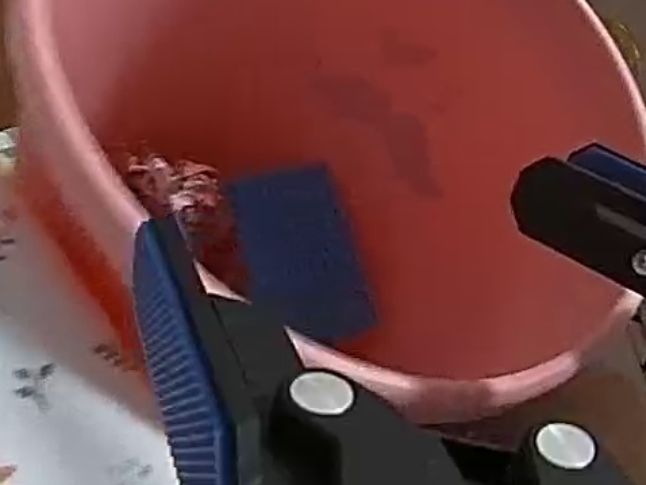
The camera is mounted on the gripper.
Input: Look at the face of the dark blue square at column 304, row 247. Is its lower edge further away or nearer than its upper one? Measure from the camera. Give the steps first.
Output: Normal (right, down, forward): (0.29, -0.37, -0.88)
Result: Nearer
